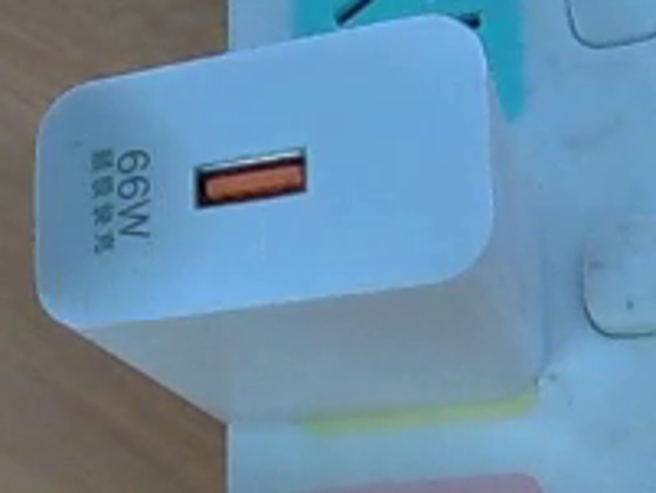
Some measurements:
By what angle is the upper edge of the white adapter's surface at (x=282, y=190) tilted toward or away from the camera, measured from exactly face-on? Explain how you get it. Normal (right, down, forward): x=-0.19, y=-0.33, z=-0.92
Result: 22° away from the camera
